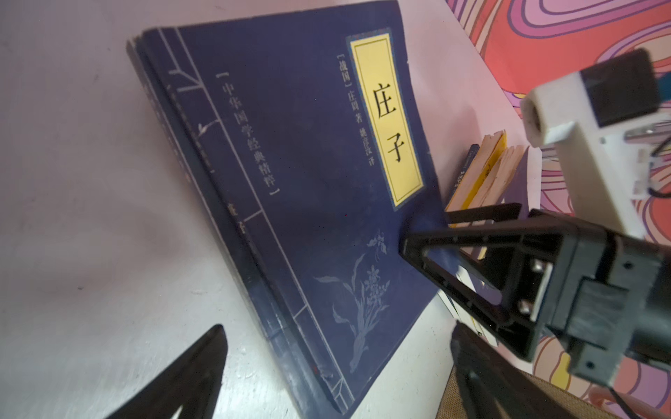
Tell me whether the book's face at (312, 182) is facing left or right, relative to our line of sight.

Right.

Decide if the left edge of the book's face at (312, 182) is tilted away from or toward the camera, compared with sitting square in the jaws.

Toward.

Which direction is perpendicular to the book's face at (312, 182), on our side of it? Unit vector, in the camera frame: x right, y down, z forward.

x=0.53, y=0.08, z=-0.85

